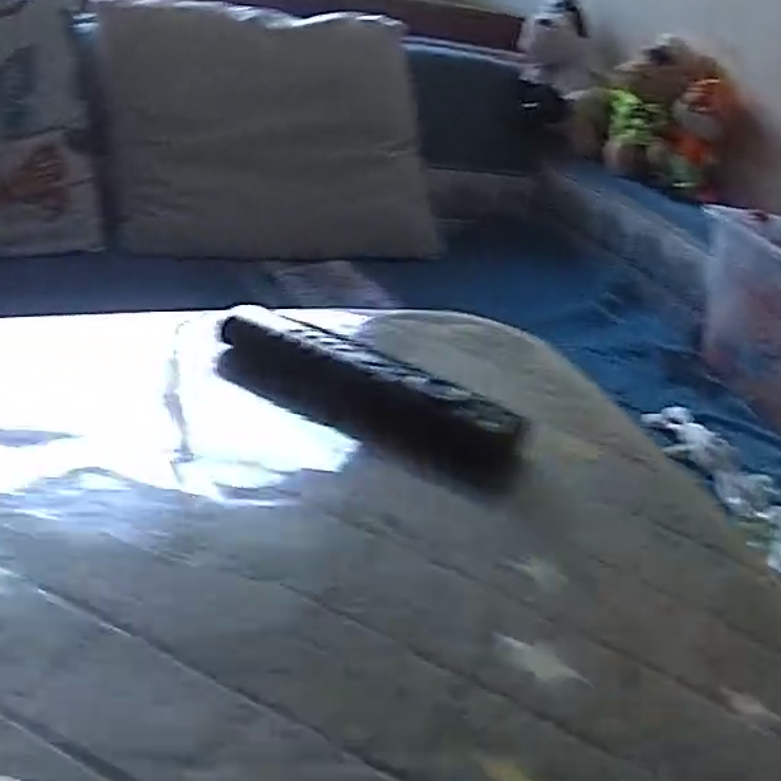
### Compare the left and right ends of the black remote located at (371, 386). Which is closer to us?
right

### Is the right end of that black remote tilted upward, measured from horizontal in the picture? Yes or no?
no

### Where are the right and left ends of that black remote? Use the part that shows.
(516, 453) and (222, 325)

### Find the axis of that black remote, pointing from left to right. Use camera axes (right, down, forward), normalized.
x=0.86, y=0.34, z=-0.38

